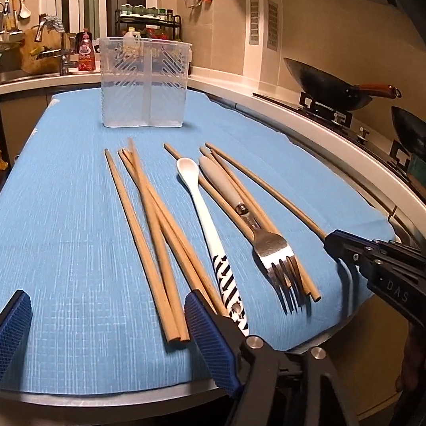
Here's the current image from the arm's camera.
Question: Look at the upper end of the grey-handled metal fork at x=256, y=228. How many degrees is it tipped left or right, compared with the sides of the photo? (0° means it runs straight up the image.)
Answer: left by 34 degrees

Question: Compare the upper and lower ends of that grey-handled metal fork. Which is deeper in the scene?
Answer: upper

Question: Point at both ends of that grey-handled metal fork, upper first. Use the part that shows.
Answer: x=201, y=157 and x=301, y=305

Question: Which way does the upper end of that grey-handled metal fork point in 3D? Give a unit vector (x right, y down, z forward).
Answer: x=-0.37, y=-0.60, z=0.71

